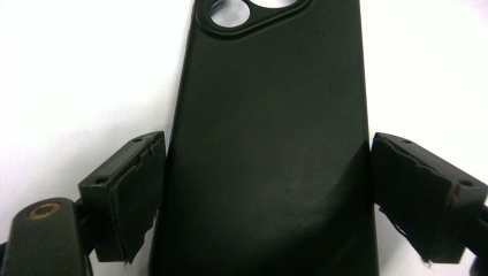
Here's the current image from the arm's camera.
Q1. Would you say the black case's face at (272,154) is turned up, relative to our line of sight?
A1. yes

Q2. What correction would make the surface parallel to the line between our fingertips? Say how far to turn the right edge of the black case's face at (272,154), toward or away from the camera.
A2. turn it away from the camera by 3°

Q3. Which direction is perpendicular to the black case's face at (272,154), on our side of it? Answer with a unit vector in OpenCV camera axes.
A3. [-0.06, -0.28, -0.96]

